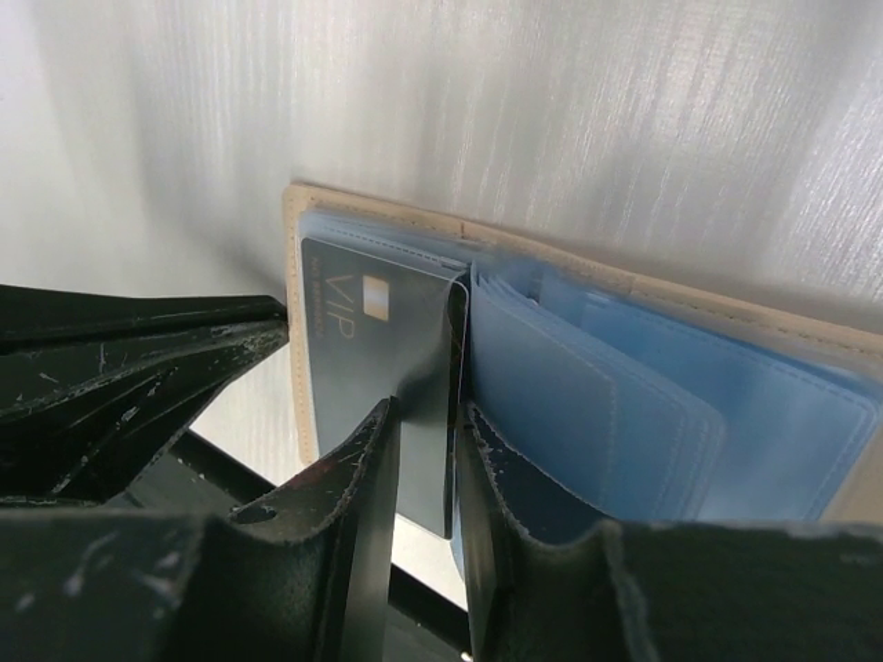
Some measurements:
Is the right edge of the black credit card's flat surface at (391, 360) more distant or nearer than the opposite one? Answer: nearer
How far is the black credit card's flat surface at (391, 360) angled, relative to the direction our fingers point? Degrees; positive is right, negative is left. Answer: -37
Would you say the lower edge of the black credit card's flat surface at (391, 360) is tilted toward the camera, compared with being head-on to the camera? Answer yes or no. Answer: no
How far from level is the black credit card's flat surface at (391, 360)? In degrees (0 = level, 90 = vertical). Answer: 3°
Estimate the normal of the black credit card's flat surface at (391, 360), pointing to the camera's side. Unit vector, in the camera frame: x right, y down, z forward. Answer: [-0.56, 0.37, -0.74]
